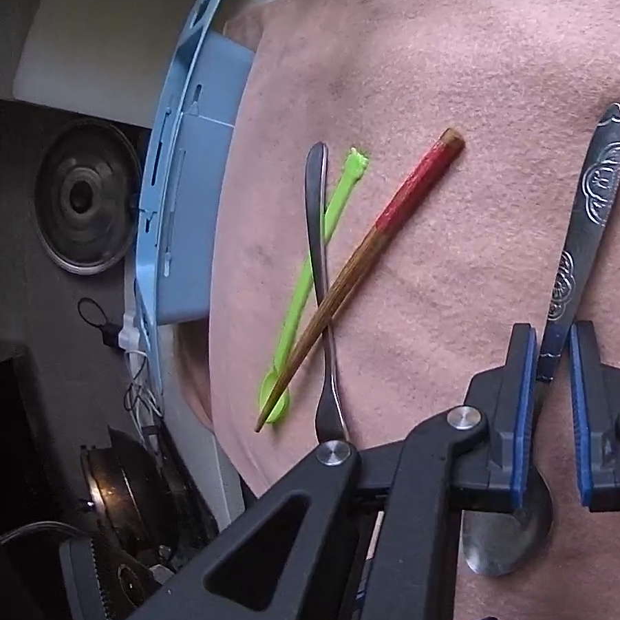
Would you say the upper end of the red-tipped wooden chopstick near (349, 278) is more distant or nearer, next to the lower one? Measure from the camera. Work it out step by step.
Ends: upper (460, 134); lower (254, 430)
Axis, lower to upper (right, down, forward): x=0.40, y=-0.60, z=-0.69
Result: Nearer
